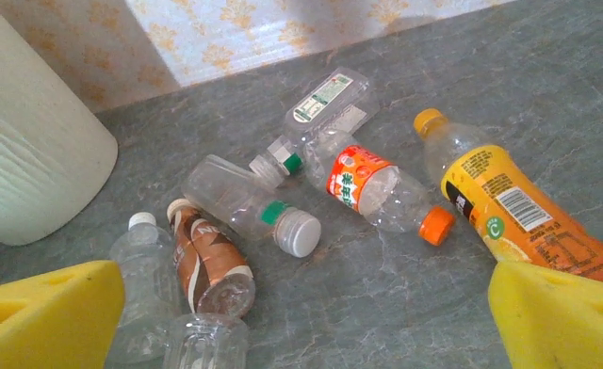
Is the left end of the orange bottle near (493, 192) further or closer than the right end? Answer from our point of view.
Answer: Further.
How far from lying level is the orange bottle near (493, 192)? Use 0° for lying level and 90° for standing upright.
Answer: 3°.
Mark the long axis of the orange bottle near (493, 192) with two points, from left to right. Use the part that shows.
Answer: (415, 117) and (592, 287)
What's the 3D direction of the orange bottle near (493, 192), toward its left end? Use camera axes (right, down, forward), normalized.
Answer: (-0.31, -0.66, 0.69)
